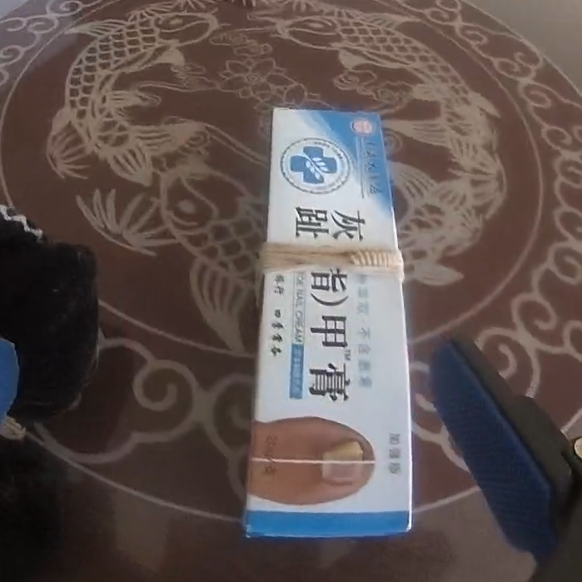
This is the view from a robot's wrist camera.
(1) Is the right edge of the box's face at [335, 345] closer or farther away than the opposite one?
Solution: Farther away.
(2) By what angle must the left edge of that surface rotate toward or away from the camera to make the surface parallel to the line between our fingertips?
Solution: Turn it toward the camera by 3 deg.
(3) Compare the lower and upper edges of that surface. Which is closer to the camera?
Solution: The lower edge.
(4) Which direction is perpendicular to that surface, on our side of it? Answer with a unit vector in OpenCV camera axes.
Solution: [0.07, -0.47, -0.88]
